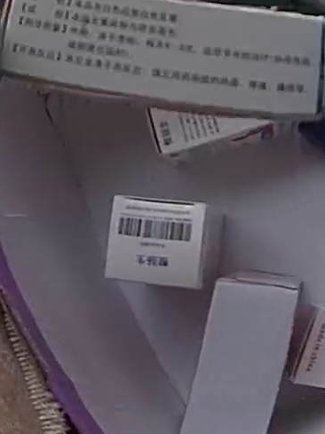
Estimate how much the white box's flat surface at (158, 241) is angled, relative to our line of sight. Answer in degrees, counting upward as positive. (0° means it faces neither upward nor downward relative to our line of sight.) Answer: 1
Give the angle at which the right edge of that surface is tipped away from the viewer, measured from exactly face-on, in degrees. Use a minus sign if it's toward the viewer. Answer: -13
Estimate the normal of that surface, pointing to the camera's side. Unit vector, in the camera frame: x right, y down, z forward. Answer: x=-0.21, y=-0.06, z=-0.97
